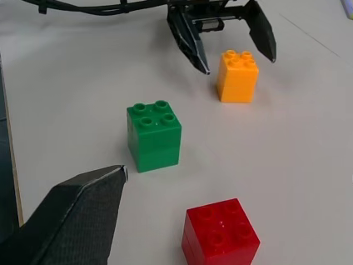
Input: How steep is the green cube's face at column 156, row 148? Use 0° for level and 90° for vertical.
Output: 88 deg
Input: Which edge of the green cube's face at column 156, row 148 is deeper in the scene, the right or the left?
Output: right
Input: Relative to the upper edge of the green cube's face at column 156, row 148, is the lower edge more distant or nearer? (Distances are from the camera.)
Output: more distant
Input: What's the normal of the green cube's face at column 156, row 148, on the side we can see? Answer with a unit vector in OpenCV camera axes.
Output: x=0.35, y=0.61, z=-0.71
